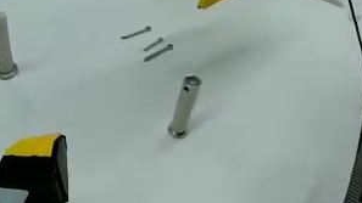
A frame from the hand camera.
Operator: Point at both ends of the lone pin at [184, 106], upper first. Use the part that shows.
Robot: [194, 75] and [174, 137]
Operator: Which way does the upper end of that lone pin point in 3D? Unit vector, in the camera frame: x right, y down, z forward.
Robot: [0.21, -0.71, -0.67]
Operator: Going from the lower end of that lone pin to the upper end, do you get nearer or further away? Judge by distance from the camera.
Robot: nearer
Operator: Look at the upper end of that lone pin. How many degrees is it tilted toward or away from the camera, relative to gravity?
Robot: 3 degrees away from the camera
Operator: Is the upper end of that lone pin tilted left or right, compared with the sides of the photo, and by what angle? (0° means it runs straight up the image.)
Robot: 18 degrees right
